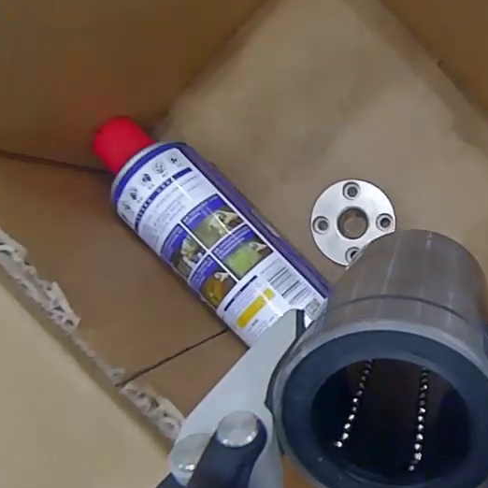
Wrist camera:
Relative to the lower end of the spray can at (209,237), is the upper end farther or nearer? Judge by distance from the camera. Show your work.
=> Ends: upper (105,122); lower (297,333)
Axis, lower to upper (right, down, forward): [-0.63, -0.72, 0.28]
Result: Farther
